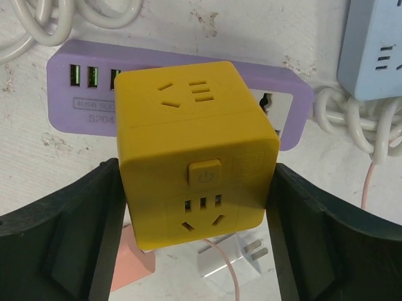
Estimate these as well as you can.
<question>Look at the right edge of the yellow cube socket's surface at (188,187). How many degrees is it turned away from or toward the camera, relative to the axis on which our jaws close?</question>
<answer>12° away from the camera</answer>
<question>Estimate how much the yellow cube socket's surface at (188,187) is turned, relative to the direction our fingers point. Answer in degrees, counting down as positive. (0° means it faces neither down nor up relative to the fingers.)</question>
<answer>-15</answer>
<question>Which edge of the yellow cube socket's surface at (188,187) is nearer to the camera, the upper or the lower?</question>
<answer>the upper edge</answer>
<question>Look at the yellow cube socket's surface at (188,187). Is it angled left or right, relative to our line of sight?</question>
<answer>right</answer>
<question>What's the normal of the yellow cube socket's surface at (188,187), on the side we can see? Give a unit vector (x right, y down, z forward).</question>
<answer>x=0.21, y=0.62, z=-0.76</answer>
